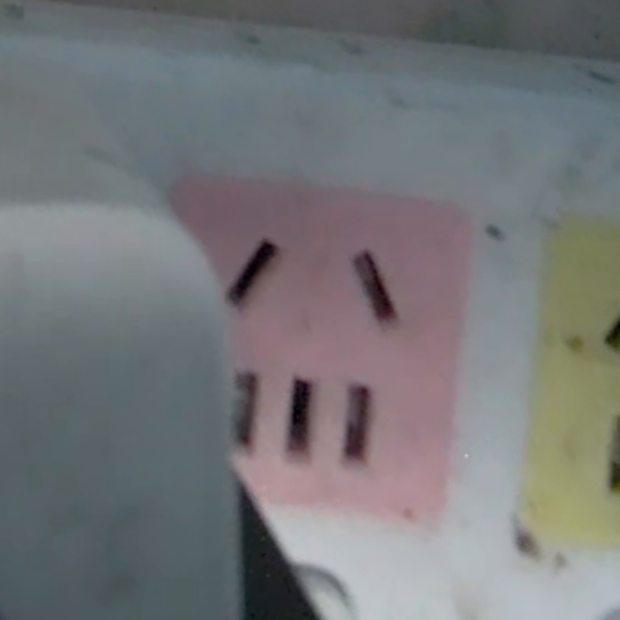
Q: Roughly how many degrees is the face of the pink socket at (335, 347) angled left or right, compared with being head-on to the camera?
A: 18 degrees right
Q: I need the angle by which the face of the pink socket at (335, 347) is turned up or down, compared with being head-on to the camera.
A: 22 degrees down
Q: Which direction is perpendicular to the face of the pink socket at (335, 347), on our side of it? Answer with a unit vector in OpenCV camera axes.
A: x=0.27, y=0.34, z=-0.90
